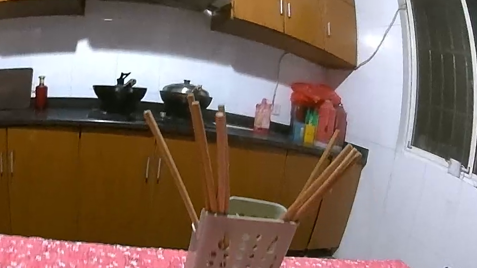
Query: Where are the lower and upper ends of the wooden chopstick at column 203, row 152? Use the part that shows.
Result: column 213, row 212 and column 191, row 93
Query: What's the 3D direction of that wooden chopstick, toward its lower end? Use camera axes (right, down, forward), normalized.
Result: (0.11, 0.93, 0.35)
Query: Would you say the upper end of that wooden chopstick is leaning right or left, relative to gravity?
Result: Left.
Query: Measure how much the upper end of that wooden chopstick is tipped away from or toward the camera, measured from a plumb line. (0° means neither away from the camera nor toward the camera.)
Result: 16 degrees toward the camera.
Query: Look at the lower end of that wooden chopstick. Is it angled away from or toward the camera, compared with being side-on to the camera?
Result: Away from the camera.
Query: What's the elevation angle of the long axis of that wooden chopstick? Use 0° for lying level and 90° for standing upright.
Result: 66 degrees.
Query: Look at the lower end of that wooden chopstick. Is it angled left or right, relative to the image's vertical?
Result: Right.
